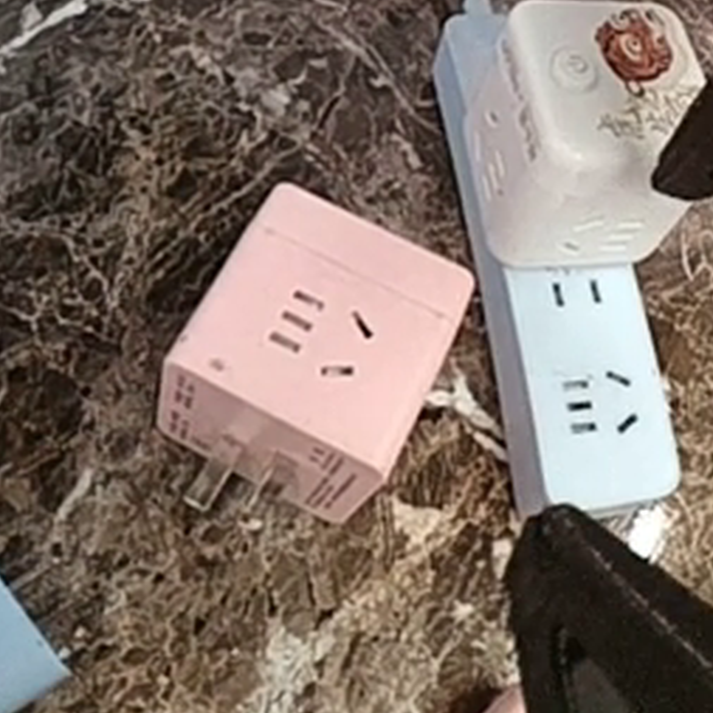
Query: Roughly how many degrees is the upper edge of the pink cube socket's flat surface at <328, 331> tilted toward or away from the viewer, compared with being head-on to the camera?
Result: Away by 23 degrees.
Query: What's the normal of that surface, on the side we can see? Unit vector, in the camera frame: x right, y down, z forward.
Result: (0.21, -0.37, -0.91)
